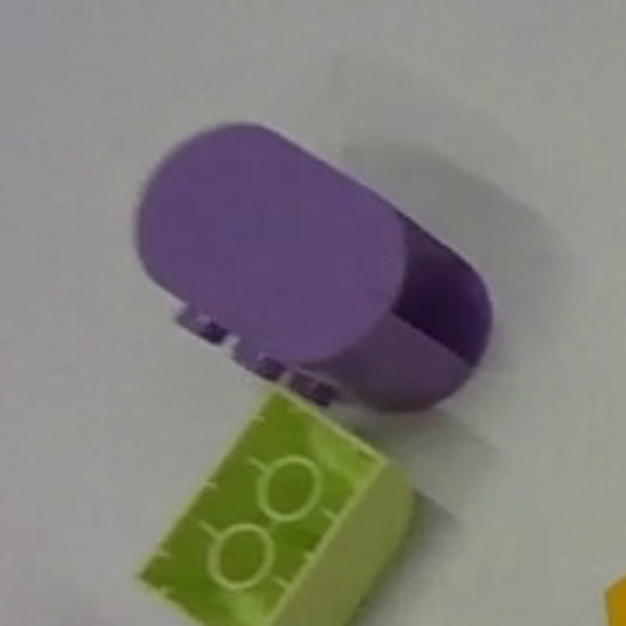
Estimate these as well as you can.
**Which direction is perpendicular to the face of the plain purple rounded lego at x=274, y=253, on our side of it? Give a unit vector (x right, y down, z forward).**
x=-0.58, y=-0.34, z=-0.74

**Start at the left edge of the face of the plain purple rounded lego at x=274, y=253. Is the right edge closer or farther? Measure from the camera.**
Closer.

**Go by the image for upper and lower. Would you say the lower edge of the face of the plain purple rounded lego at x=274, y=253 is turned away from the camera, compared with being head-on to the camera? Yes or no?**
No.

